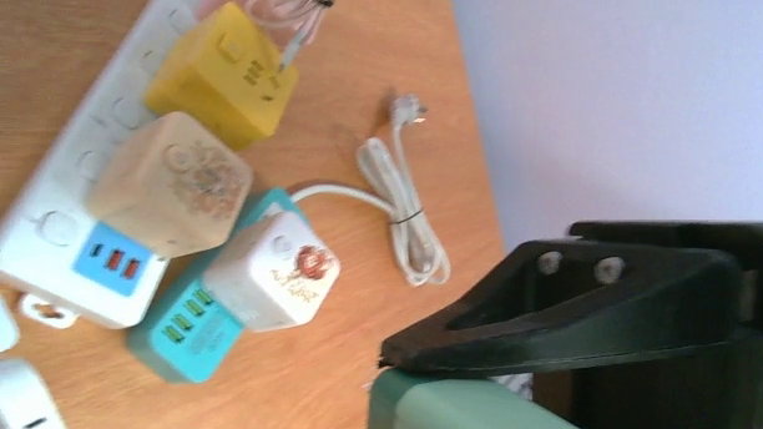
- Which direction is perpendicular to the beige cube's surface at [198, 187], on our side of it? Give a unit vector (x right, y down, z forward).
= [0.78, -0.18, -0.60]
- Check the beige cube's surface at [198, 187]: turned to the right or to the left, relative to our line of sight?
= right
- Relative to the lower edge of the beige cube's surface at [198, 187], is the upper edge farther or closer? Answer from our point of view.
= farther
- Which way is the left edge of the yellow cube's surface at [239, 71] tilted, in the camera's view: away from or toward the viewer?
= toward
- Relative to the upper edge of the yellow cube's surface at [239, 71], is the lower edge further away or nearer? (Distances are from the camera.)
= nearer
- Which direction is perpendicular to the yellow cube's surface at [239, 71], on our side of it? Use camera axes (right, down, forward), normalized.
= [0.78, -0.16, -0.61]
